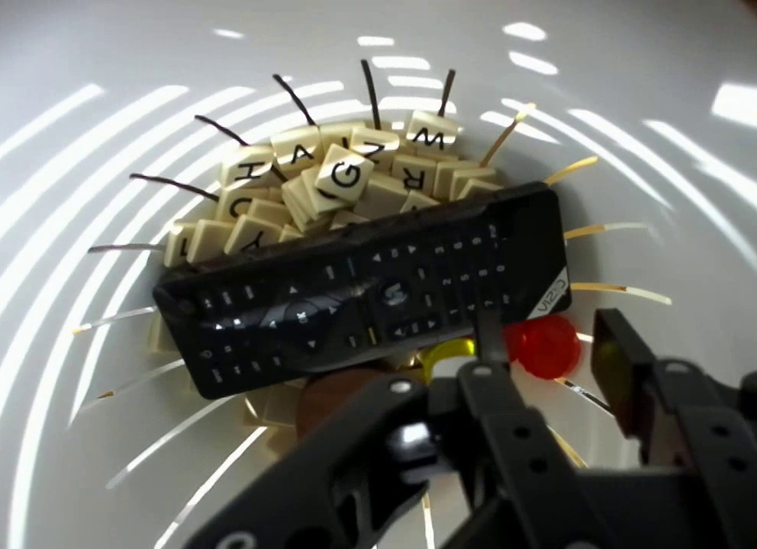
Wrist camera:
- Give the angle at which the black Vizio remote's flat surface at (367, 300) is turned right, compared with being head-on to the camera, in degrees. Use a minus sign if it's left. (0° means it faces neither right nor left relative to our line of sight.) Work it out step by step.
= Normal (right, down, forward): x=-0.01, y=0.27, z=-0.96
Result: -2
